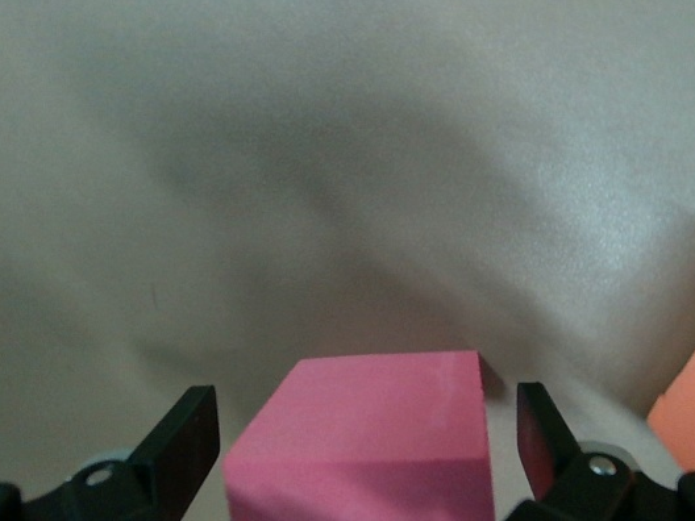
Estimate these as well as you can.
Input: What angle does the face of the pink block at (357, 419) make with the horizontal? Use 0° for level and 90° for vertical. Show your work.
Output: Normal (right, down, forward): [-0.12, -0.98, -0.18]
Up: [-0.22, 0.20, -0.96]
Result: 90°
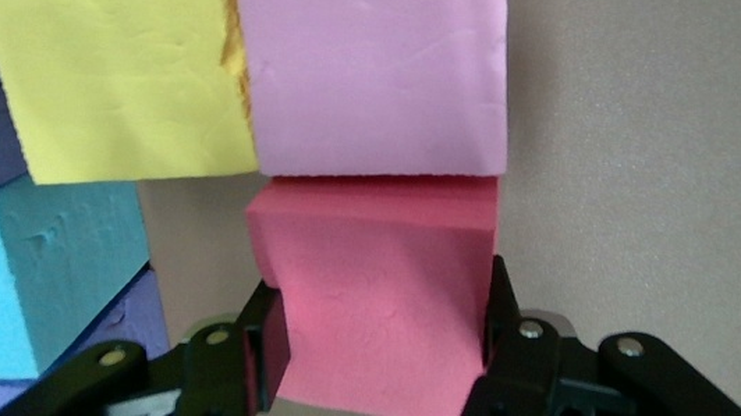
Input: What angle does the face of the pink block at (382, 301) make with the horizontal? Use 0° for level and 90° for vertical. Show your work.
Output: Normal (right, down, forward): [-0.23, 0.51, -0.83]
Up: [-0.22, 0.46, -0.86]
Result: 3°
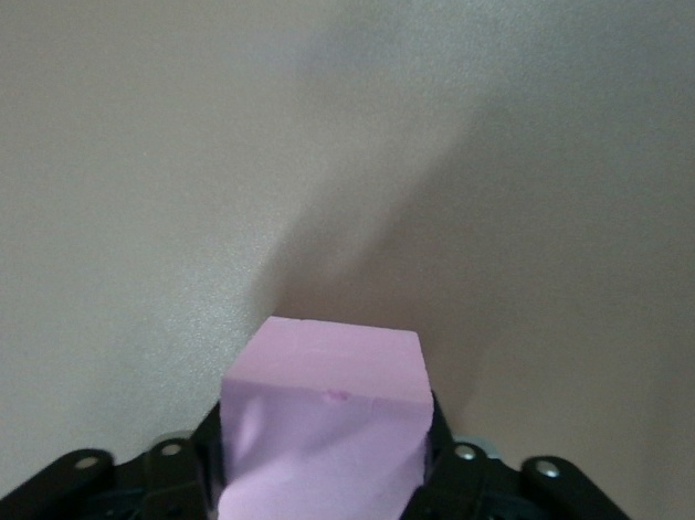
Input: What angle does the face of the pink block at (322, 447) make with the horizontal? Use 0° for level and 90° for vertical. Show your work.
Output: Normal (right, down, forward): [-0.05, 0.16, -0.98]
Up: [-0.07, 0.19, -0.98]
Result: 2°
